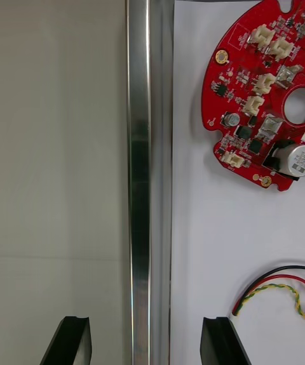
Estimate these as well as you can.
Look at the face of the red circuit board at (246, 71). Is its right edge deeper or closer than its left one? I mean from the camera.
deeper
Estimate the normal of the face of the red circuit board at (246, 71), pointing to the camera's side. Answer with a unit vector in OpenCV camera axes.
(0.10, 0.20, -0.97)
